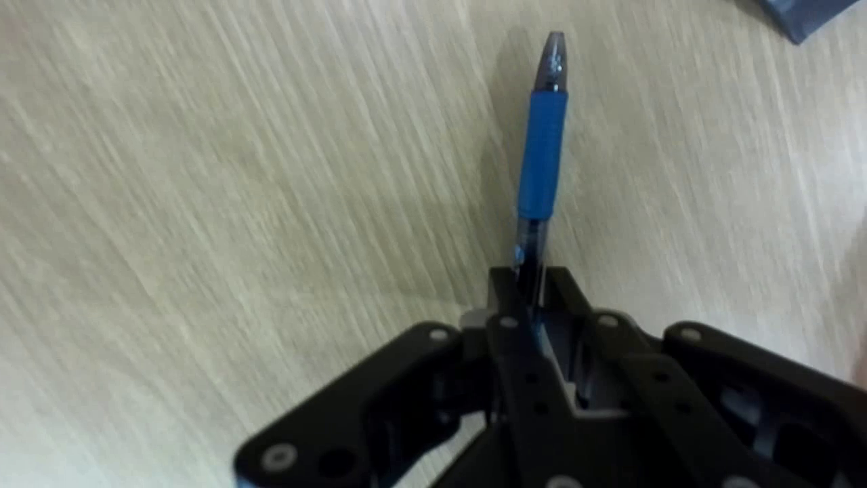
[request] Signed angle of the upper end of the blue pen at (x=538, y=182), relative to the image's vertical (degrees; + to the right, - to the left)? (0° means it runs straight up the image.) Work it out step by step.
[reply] Ends: upper (x=554, y=32); lower (x=522, y=320)
Result: 6
